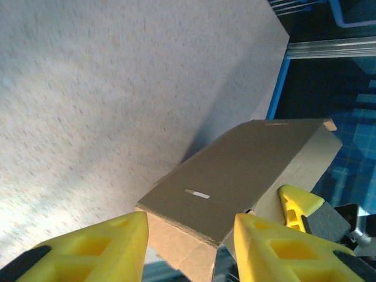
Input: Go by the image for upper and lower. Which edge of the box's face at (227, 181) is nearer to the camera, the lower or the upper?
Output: Lower.
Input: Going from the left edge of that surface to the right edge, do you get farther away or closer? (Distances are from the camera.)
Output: Closer.
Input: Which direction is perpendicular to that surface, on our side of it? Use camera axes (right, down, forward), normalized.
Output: [-0.34, -0.87, -0.35]
